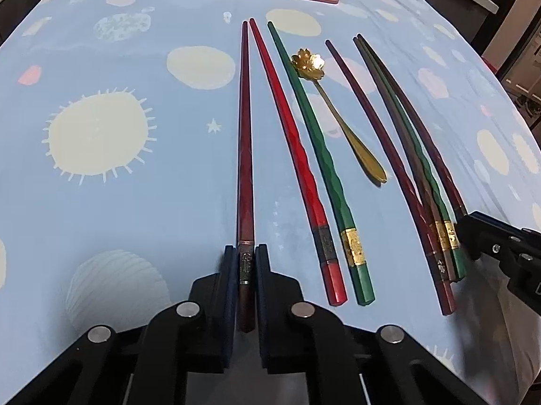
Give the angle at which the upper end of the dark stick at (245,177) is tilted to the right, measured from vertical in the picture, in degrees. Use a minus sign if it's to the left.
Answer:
0
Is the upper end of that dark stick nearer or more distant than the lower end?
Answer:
More distant.
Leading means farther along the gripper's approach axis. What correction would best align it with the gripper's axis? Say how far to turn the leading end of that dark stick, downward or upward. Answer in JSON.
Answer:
{"turn": "down", "degrees": 42}
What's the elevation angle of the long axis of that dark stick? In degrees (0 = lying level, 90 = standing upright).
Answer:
2°.
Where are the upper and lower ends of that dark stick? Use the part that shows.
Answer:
(244,21) and (246,332)
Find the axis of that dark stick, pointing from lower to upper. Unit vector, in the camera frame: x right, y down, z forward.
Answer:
(-0.05, -0.88, 0.46)
